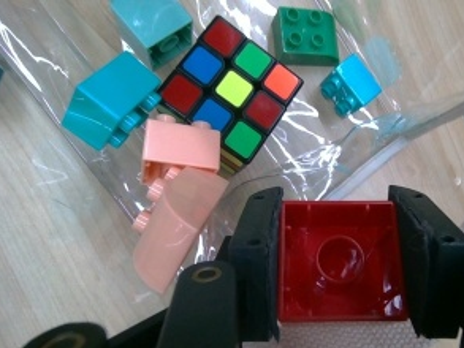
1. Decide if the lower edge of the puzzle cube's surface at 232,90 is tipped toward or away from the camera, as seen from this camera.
toward
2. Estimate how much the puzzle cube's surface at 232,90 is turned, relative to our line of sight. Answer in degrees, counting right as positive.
6
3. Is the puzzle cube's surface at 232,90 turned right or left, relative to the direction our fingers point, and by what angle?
19° right
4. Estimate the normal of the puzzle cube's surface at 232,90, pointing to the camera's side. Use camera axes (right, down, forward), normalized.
(0.10, -0.09, -0.99)
